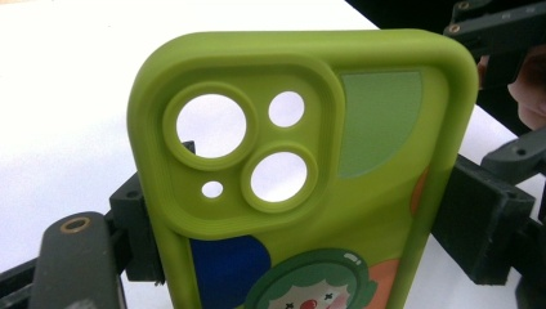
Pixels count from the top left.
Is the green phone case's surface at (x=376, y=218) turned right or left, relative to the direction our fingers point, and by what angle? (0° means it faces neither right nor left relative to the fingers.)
Right by 13°.
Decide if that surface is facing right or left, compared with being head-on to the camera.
Right.
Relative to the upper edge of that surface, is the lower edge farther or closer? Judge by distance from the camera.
Farther.
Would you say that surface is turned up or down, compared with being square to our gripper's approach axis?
Down.
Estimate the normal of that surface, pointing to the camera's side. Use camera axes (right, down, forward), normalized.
[0.21, 0.44, -0.87]
